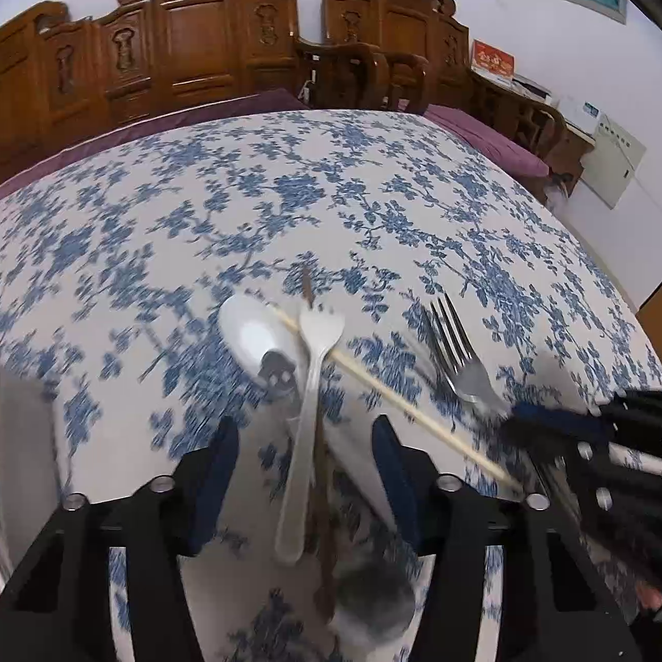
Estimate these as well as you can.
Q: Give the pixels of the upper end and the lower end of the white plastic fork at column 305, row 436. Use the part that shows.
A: column 324, row 306 and column 284, row 564
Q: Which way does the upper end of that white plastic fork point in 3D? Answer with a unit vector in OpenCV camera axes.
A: (0.12, -0.90, 0.42)
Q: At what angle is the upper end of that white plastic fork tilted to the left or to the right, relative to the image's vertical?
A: 9 deg to the right
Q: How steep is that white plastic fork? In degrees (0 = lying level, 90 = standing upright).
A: 10 deg
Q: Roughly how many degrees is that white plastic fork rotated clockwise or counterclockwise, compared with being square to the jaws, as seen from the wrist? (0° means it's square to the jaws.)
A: 11 deg clockwise
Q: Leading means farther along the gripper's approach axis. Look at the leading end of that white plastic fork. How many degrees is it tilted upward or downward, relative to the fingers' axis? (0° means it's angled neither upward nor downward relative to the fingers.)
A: 53 deg upward
